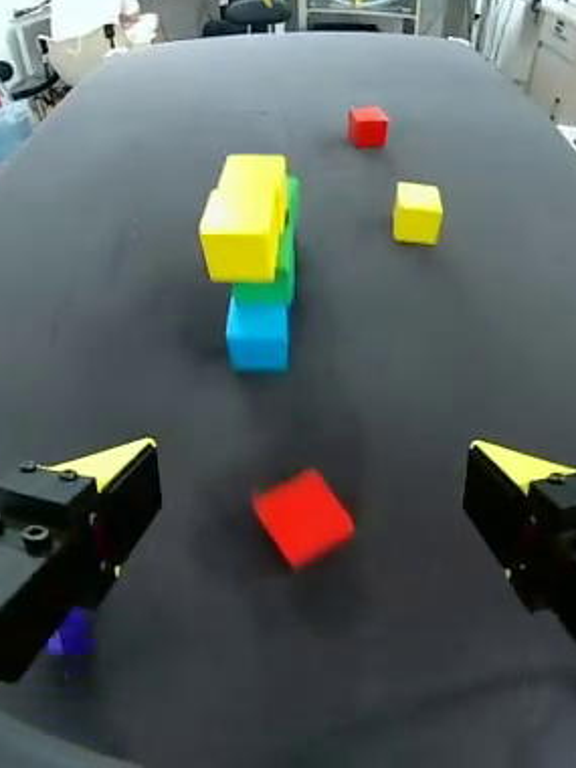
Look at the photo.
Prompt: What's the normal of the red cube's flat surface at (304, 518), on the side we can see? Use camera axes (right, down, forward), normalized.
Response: [-0.04, -0.47, -0.88]

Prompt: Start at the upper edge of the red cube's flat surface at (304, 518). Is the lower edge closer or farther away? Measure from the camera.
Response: closer

